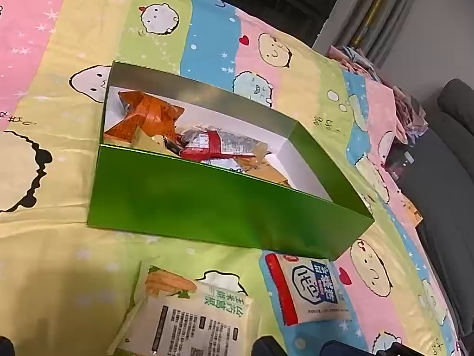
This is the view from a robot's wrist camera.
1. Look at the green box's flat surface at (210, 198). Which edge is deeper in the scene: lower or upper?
lower
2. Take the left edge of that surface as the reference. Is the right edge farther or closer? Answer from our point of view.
farther
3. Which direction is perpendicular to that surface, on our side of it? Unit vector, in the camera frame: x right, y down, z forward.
[0.26, 0.65, -0.72]
